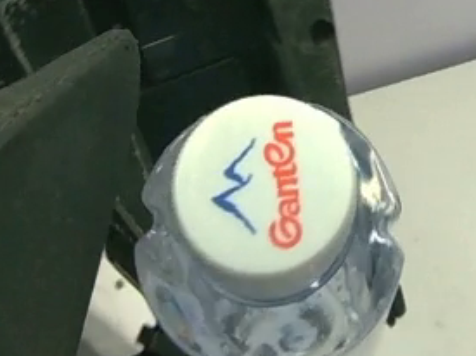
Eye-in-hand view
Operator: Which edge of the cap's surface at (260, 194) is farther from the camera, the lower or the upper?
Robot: Upper
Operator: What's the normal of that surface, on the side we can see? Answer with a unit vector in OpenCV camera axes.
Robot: (-0.02, -0.24, -0.97)
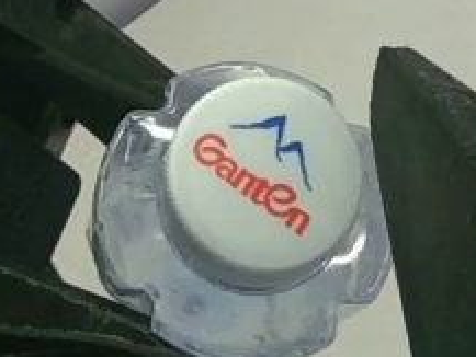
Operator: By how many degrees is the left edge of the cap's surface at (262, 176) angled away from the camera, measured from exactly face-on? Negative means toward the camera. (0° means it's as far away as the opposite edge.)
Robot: -5
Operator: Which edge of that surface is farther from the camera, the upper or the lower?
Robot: Upper
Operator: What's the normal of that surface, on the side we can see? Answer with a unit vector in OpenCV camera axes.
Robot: (0.07, -0.14, -0.99)
